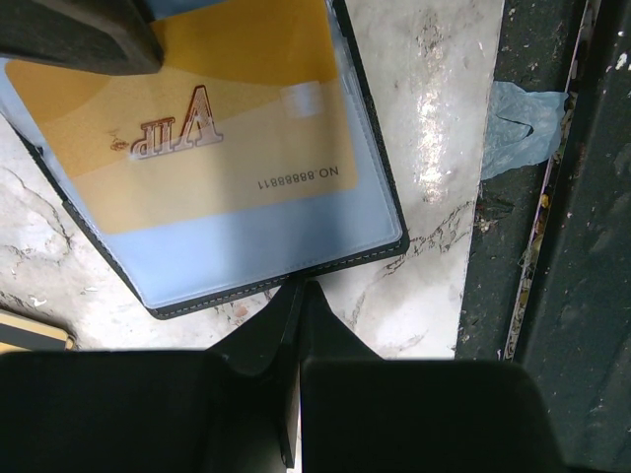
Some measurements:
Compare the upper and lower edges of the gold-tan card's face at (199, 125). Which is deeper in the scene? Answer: Lower
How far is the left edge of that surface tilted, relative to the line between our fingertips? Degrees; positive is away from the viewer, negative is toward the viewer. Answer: 0
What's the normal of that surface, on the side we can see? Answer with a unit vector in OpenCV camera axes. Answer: [0.00, 0.55, -0.83]
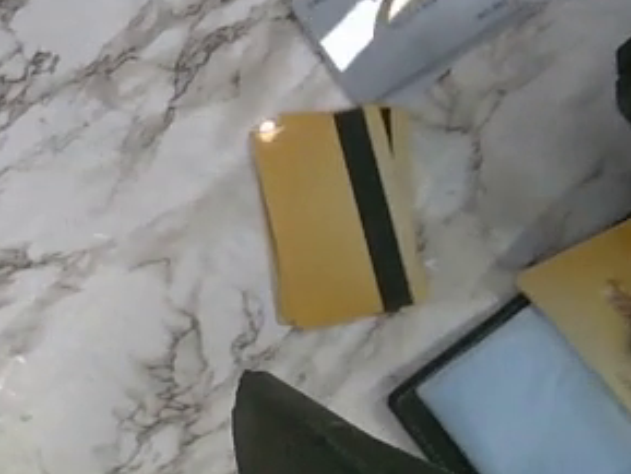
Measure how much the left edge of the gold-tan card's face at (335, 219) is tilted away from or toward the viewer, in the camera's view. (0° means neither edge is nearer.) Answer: Toward by 10 degrees
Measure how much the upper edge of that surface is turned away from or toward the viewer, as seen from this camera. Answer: Away by 6 degrees
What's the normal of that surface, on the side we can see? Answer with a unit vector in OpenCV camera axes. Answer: [0.16, -0.09, -0.98]
